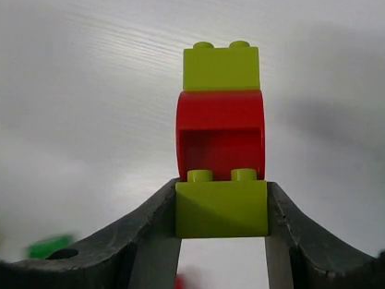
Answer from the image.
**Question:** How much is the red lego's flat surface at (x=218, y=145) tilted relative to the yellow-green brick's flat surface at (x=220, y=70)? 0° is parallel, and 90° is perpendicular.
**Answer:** 14°

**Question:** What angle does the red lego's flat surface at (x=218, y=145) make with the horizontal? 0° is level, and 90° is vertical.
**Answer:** 15°

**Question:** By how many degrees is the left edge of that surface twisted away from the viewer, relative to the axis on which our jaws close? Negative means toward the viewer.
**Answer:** -1

